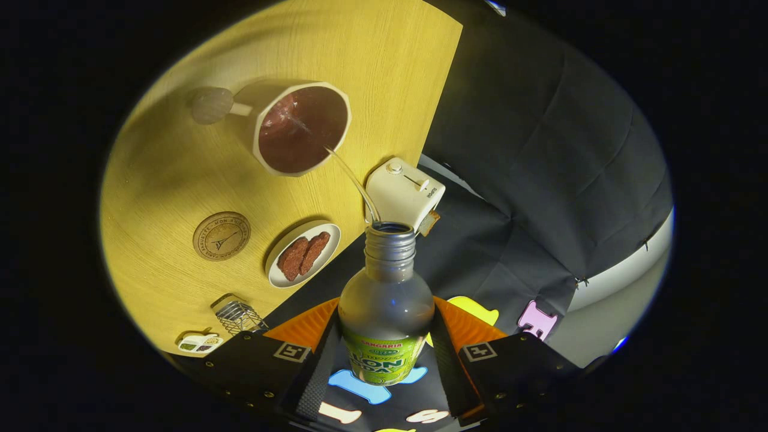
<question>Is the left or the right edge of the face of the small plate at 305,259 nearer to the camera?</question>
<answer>Left</answer>
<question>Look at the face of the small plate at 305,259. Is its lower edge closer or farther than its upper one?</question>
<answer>Farther</answer>
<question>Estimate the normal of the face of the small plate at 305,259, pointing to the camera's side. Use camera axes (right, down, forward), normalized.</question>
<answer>[0.81, 0.52, -0.28]</answer>
